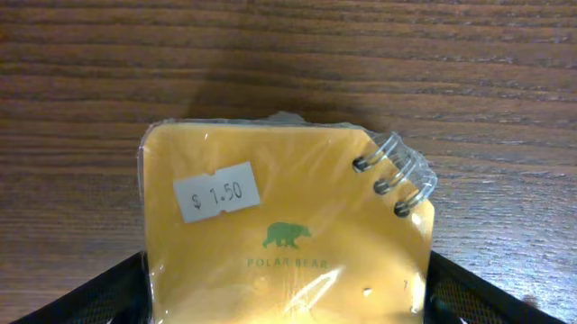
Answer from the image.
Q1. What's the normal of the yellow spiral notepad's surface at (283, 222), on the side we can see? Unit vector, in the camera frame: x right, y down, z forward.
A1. (0.03, 0.11, -0.99)

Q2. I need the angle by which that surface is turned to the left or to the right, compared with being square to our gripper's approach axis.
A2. Right by 2 deg

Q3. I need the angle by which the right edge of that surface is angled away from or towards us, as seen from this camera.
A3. Away by 1 deg

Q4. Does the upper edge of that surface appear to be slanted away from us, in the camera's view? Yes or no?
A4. No

